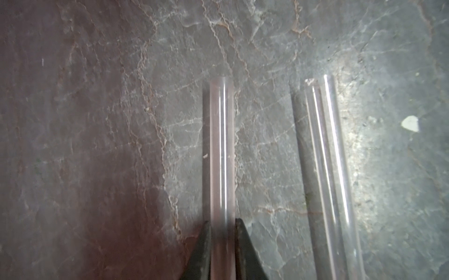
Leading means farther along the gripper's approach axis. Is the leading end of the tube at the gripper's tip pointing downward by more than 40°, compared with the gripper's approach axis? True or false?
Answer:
False
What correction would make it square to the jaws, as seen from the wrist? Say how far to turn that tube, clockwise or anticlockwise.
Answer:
Turn it anticlockwise by 1°
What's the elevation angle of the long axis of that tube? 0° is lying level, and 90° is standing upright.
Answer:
1°
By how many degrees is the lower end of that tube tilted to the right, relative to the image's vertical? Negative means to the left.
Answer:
0
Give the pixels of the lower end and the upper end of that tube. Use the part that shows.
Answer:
x=221, y=279 and x=222, y=77
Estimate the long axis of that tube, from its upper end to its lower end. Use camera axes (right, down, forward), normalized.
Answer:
x=0.00, y=1.00, z=-0.10
